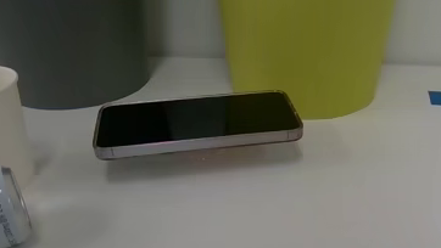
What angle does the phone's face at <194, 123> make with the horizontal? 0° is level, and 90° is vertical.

1 degree

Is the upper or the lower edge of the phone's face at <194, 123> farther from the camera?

upper

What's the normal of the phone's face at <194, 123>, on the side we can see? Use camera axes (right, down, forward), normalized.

[-0.07, -0.89, -0.45]

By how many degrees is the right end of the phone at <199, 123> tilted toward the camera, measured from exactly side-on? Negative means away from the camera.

-1

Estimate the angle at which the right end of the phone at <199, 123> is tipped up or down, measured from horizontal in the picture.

5 degrees up

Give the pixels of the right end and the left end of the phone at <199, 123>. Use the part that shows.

<301, 114> and <91, 133>

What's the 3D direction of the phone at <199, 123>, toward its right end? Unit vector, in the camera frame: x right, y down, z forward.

[0.99, -0.10, 0.06]

